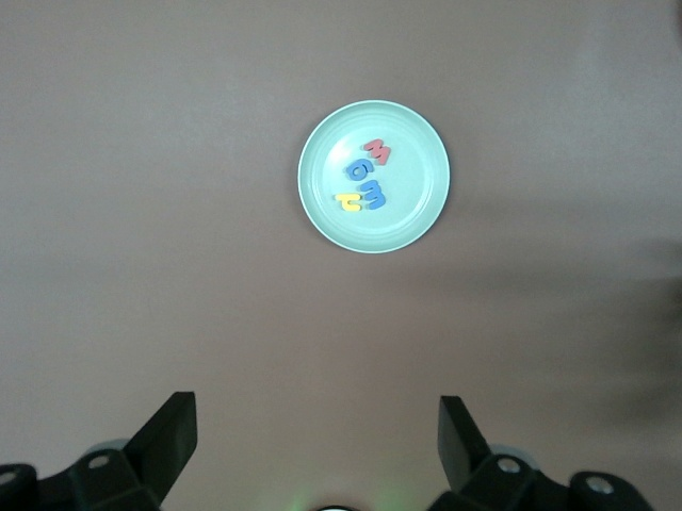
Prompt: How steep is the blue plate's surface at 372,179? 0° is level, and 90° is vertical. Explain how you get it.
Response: Normal (right, down, forward): x=-0.06, y=0.23, z=-0.97
Up: x=-0.06, y=0.22, z=-0.97
Result: 1 degree

